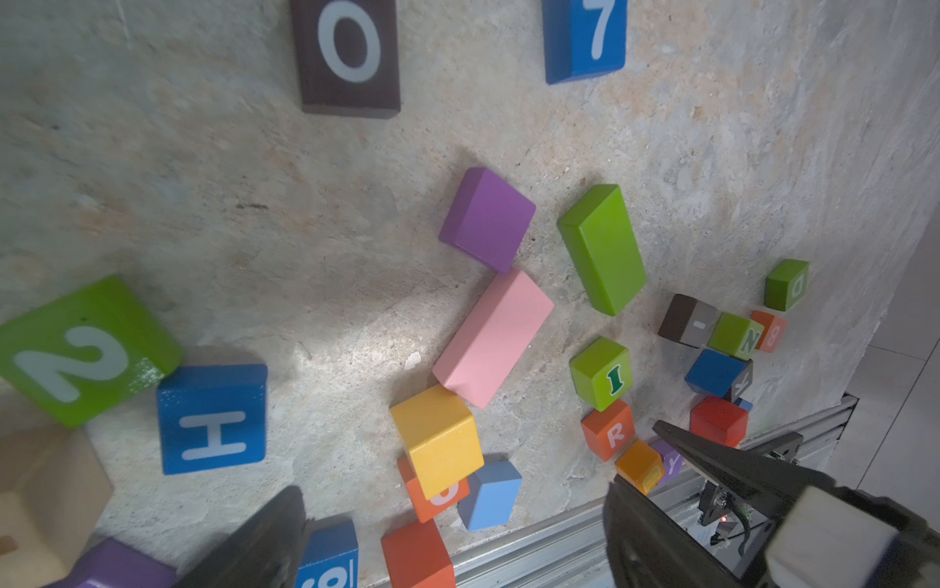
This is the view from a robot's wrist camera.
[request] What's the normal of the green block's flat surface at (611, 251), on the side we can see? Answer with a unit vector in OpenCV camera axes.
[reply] x=0.45, y=0.28, z=-0.85
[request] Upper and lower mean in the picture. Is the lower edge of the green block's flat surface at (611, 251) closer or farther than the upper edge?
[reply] farther
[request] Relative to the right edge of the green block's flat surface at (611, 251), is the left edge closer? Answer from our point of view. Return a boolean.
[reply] true
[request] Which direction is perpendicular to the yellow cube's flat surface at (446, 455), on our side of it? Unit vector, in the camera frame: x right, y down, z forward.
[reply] x=0.44, y=0.24, z=-0.86
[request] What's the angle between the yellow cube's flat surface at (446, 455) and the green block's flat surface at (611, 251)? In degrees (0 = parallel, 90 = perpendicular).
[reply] 2°
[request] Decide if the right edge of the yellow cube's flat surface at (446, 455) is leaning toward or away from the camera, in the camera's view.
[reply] away
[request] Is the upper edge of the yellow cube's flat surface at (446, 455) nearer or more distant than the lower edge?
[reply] nearer
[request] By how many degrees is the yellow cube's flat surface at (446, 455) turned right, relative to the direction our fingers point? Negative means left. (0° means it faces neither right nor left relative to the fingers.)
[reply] 24
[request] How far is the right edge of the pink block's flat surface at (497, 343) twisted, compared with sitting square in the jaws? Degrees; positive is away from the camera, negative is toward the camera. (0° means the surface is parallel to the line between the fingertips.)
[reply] 25
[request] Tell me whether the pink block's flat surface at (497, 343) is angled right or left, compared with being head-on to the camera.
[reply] right
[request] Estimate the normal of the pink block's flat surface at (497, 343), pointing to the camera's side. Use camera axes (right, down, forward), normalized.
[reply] x=0.46, y=0.27, z=-0.85
